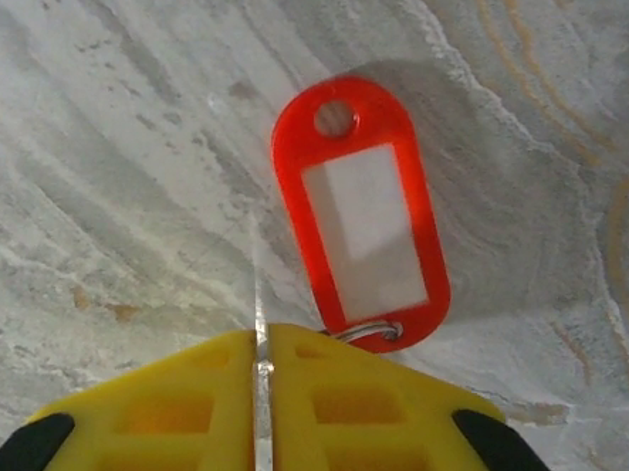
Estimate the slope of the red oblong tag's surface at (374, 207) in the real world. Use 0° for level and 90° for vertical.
0°
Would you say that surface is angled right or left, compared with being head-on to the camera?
Right
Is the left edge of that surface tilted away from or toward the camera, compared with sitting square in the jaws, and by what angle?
3° toward
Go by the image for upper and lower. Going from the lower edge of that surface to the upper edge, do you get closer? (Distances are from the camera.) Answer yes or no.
Yes
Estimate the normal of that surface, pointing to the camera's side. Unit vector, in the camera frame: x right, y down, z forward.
[0.14, 0.50, -0.86]
